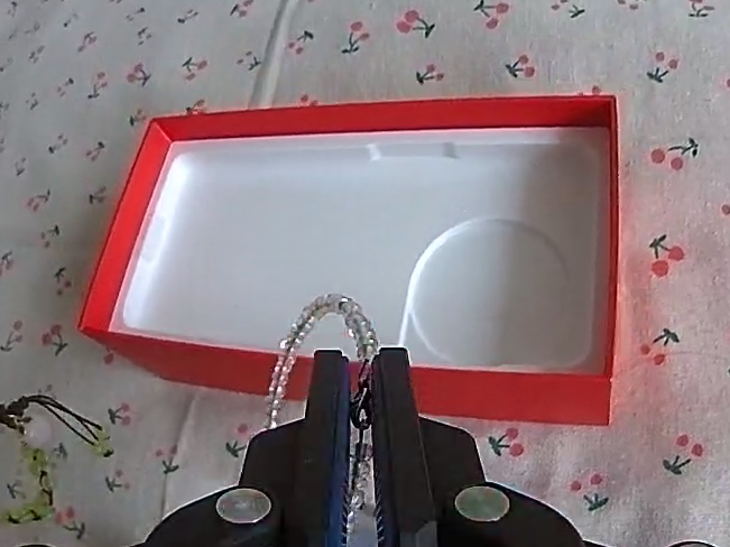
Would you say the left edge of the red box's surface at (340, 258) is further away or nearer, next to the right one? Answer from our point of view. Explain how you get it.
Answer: Normal (right, down, forward): [-0.30, -0.37, -0.88]
Result: further away
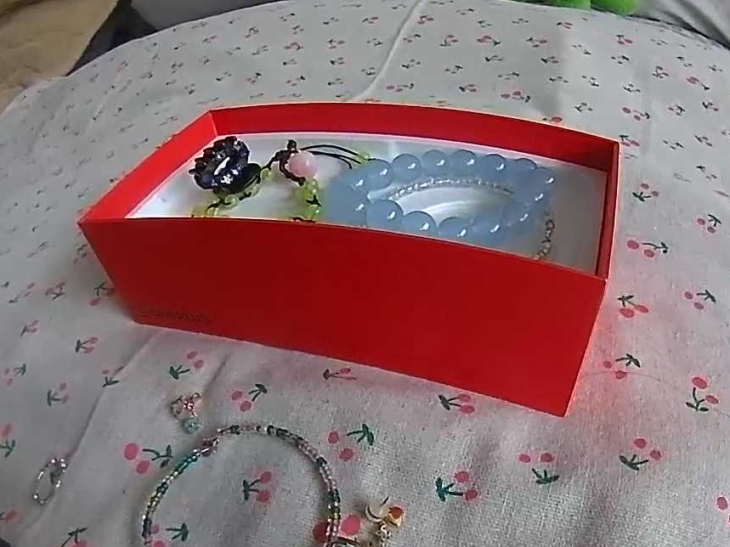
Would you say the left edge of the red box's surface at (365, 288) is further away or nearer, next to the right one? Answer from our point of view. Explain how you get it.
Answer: Normal (right, down, forward): [-0.38, 0.60, -0.71]
Result: further away
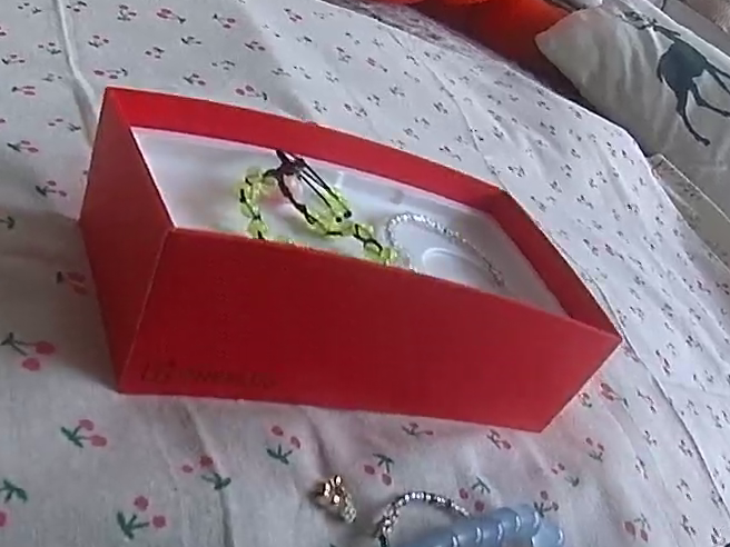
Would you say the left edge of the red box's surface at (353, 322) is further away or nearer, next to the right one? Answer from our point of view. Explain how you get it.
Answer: Normal (right, down, forward): [0.38, 0.60, -0.71]
Result: nearer
